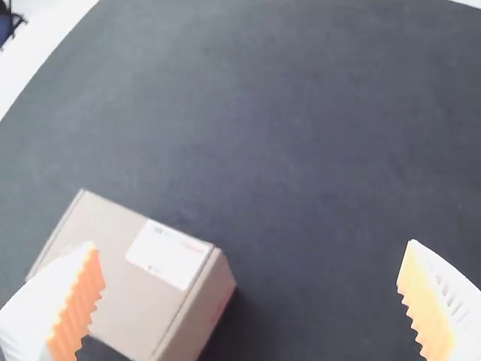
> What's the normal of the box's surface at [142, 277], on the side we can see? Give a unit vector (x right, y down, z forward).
[-0.15, -0.57, -0.81]
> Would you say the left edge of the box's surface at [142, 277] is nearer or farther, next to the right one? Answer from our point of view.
farther
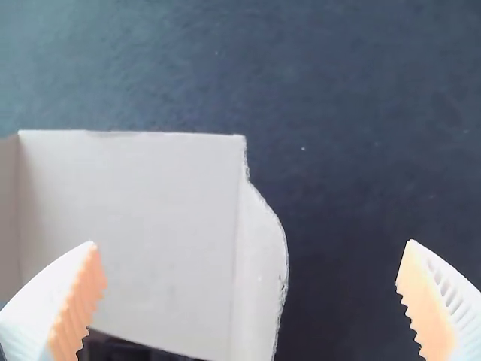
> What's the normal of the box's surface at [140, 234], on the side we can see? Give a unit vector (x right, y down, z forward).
[-0.27, 0.06, -0.96]
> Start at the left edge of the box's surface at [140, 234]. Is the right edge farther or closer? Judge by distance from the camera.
closer
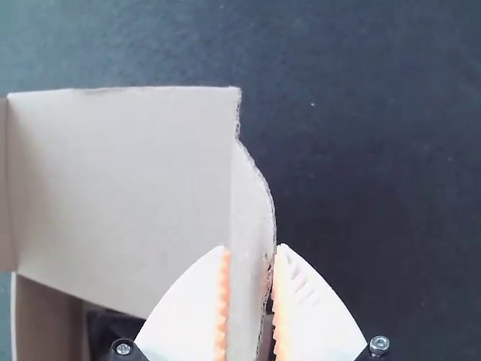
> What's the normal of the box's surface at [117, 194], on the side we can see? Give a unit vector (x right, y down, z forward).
[-0.31, 0.16, -0.94]
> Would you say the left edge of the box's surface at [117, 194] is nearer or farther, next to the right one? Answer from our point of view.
farther
